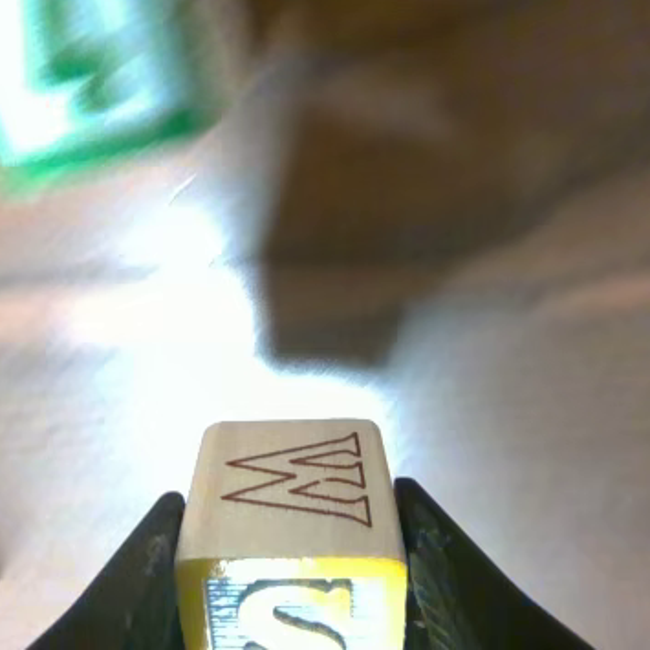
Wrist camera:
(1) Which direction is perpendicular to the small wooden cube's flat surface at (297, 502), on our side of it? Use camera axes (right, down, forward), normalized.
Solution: x=0.01, y=-0.88, z=-0.48
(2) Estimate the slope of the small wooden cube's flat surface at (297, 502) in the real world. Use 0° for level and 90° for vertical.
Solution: 86°
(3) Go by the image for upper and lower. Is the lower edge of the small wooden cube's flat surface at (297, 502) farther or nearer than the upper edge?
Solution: Nearer
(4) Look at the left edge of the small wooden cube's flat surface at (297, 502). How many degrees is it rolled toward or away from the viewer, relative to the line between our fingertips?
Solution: Away by 2°
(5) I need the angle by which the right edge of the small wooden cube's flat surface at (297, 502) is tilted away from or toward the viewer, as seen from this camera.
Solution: Toward by 1°
